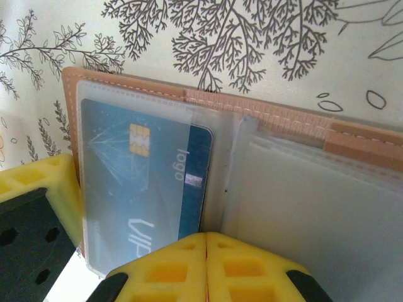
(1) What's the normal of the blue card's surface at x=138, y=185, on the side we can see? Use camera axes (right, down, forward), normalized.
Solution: x=-0.40, y=0.26, z=-0.88
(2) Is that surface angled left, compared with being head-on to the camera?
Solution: Yes.
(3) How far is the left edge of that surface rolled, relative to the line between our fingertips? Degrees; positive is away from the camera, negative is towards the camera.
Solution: 23
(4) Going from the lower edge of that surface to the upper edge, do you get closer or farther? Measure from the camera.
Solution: Closer.
